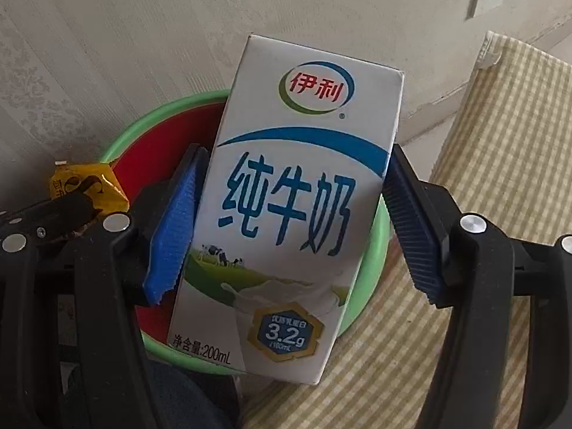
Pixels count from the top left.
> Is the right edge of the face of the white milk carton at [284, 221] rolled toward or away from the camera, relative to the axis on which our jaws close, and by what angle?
3° toward
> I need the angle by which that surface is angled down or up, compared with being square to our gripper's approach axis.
31° up
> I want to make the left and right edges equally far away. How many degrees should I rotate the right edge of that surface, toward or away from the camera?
turn it 4° away from the camera
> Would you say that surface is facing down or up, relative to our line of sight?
down
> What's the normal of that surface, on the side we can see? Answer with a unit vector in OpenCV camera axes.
(-0.06, 0.13, -0.99)
